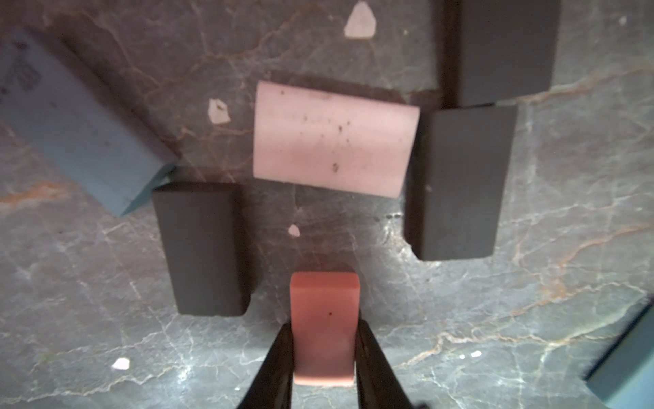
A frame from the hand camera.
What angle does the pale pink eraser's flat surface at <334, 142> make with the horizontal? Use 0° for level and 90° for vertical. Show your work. Normal (right, down, forward): [0.00, 0.33, -0.94]
Up: [0.01, 0.33, -0.95]
Result: 1°
